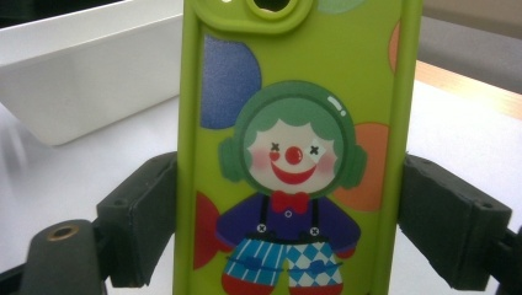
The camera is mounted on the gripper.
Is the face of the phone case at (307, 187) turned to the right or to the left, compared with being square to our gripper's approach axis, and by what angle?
0 degrees

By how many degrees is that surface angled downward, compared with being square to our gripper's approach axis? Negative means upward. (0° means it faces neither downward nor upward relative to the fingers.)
-10

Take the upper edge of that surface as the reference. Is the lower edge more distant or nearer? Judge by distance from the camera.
More distant

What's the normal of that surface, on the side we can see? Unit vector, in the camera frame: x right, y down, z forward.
x=0.01, y=0.15, z=-0.99

